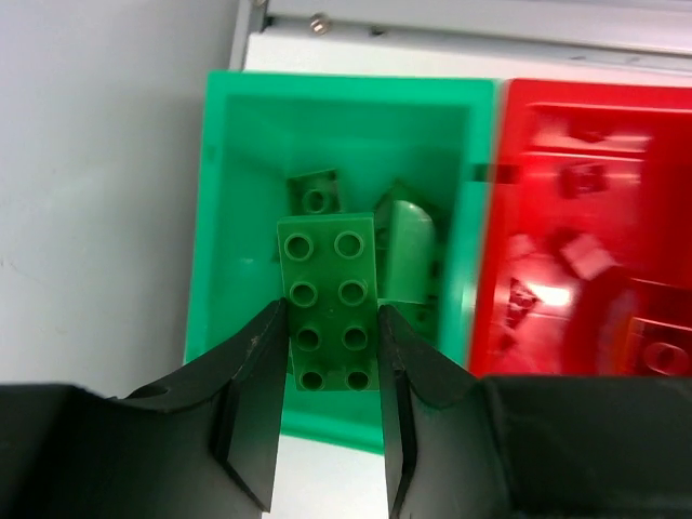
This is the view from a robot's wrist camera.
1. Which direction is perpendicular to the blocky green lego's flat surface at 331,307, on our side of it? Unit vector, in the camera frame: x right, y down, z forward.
x=-0.07, y=0.22, z=-0.97
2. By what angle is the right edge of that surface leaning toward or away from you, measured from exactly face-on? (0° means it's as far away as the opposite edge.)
toward by 6 deg
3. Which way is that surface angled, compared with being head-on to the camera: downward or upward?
down
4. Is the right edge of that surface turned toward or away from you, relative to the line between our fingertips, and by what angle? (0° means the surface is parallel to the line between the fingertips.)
toward by 4 deg
